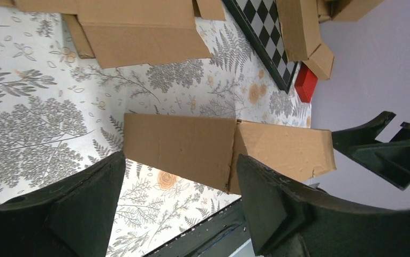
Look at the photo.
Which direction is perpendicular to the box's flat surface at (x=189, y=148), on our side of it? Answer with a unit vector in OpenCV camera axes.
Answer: x=-0.67, y=-0.01, z=-0.74
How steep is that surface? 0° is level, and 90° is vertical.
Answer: 90°
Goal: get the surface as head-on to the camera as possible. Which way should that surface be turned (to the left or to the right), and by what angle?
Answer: Turn it to the right by 46°
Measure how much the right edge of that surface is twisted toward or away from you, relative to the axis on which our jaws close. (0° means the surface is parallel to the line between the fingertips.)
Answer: Toward me by 47°
